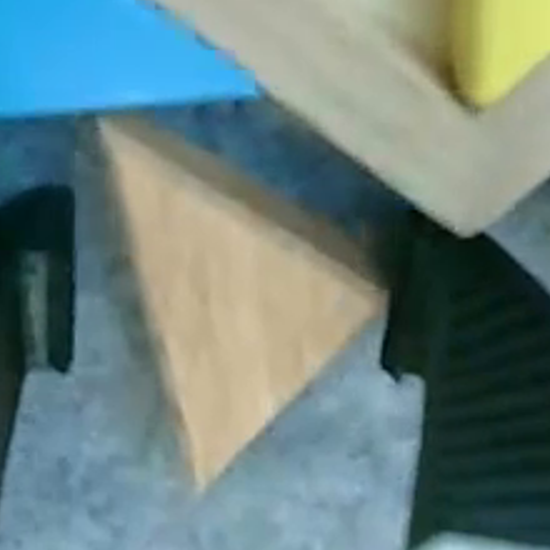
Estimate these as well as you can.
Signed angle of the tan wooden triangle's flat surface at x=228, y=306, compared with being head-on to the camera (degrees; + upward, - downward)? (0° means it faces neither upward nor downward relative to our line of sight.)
-35

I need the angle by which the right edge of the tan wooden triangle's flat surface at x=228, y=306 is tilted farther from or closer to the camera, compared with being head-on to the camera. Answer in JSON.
{"direction": "farther", "degrees": 5}

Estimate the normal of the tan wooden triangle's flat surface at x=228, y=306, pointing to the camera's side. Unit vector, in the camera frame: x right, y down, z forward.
[0.11, 0.54, -0.83]

